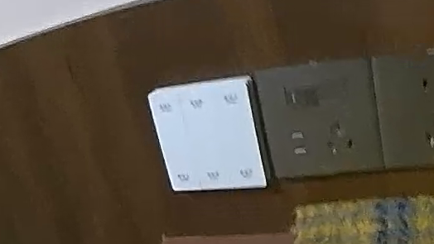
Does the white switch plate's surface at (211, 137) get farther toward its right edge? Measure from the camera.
No
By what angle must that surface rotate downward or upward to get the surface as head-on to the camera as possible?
Turn it 26° up
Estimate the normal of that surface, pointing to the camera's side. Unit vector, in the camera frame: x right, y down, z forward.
(-0.37, 0.37, -0.85)
